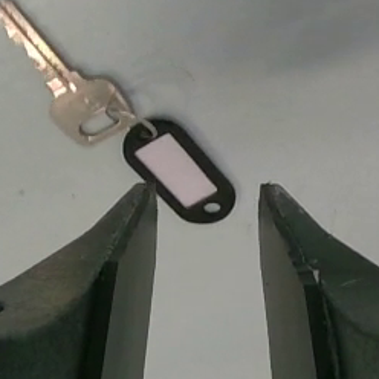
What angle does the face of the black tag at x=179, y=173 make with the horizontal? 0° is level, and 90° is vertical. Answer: 2°
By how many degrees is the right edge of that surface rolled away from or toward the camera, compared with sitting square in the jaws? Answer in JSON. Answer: {"direction": "away", "degrees": 3}
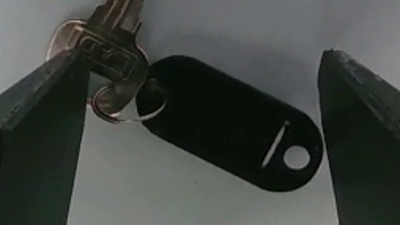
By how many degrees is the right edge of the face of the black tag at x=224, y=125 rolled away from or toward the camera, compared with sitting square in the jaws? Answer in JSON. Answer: {"direction": "away", "degrees": 5}
